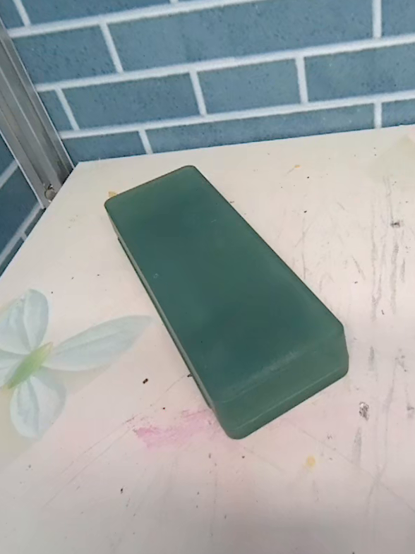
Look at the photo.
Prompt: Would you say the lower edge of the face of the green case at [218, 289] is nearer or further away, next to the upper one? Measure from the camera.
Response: Nearer.

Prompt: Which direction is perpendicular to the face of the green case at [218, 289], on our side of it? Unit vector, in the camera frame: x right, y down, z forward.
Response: x=-0.27, y=-0.75, z=-0.61

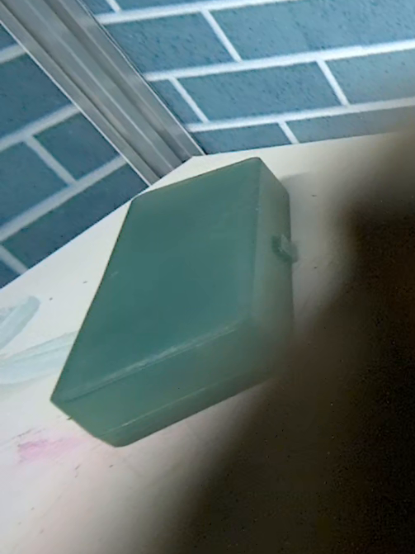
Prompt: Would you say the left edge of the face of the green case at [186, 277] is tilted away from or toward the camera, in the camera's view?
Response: Away from the camera.

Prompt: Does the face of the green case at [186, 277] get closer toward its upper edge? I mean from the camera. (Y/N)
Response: N

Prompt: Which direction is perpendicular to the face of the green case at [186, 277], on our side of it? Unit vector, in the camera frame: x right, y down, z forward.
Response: x=-0.52, y=-0.76, z=-0.38

